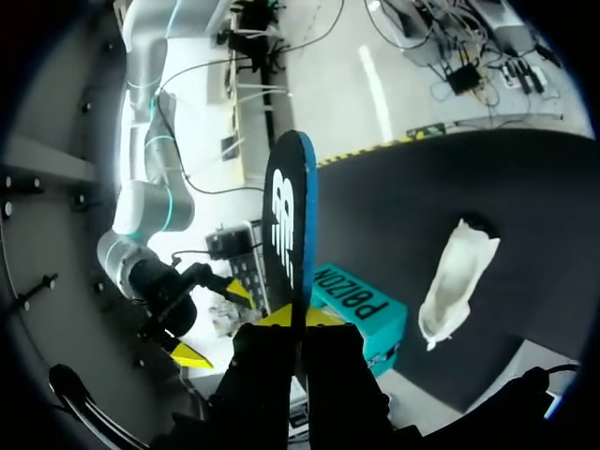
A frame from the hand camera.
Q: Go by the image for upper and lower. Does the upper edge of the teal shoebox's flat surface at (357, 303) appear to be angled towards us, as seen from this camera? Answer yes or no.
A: No
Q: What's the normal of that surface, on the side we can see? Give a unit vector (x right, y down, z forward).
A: [-0.11, -0.96, -0.25]
